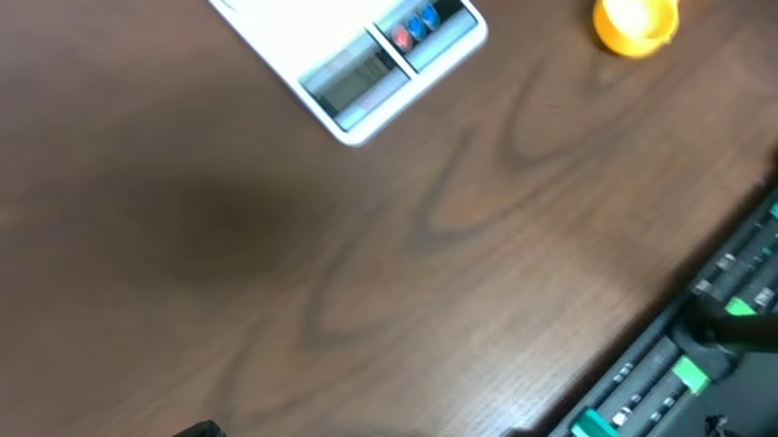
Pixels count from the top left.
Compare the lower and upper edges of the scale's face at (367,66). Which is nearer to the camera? The lower edge
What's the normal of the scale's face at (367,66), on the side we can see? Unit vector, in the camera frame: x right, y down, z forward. x=0.01, y=-0.16, z=-0.99
